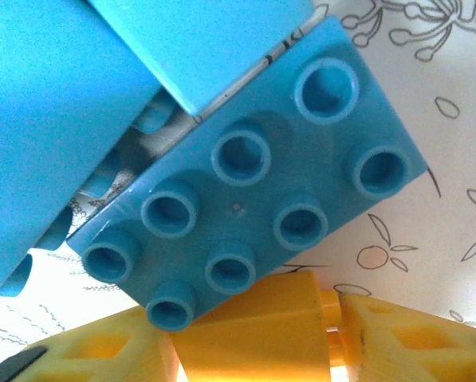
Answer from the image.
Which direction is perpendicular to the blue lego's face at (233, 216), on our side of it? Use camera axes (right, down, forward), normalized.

[-0.06, 0.41, -0.91]

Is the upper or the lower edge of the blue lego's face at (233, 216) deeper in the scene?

Lower

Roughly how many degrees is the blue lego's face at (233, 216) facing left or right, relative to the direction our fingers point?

0°

